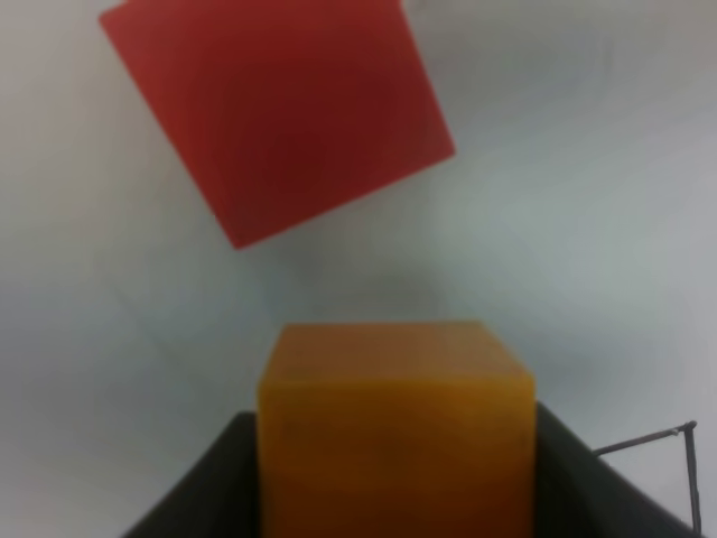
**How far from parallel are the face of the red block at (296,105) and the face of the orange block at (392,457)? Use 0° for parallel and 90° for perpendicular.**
20°

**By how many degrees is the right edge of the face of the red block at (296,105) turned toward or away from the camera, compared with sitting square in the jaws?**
6° away

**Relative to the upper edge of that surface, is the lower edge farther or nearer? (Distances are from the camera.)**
farther

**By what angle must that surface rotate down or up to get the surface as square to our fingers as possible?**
turn it 6° up

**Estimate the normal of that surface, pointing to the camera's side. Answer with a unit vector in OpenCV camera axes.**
(0.11, 0.46, -0.88)

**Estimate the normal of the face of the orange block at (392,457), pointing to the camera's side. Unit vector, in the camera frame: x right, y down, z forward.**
(0.04, 0.14, -0.99)

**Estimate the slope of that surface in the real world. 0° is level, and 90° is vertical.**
20°

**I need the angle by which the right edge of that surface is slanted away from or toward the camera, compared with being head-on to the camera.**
5° away

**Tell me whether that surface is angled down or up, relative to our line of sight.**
down

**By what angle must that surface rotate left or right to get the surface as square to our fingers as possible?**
turn it 2° left

